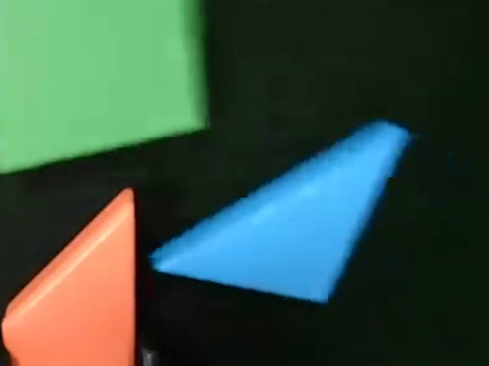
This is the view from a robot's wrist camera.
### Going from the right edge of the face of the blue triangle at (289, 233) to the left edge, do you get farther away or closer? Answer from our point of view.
closer

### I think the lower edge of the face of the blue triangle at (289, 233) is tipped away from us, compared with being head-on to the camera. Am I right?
yes

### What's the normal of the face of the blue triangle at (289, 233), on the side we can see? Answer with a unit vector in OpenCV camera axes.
(0.24, 0.30, -0.92)

